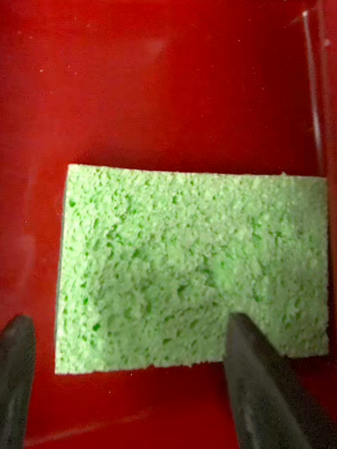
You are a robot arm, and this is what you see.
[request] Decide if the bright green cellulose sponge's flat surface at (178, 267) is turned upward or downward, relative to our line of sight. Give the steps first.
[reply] Normal (right, down, forward): x=0.33, y=0.13, z=-0.93
Result: Down
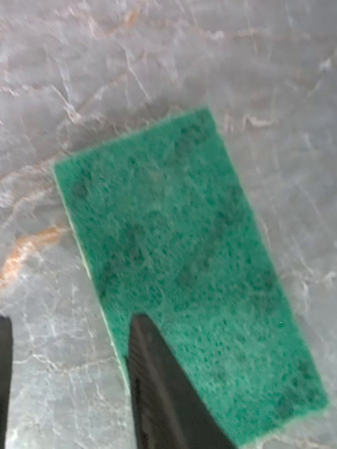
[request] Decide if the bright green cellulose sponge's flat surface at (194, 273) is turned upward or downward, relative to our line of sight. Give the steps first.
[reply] Normal (right, down, forward): x=0.27, y=0.09, z=-0.96
Result: Down
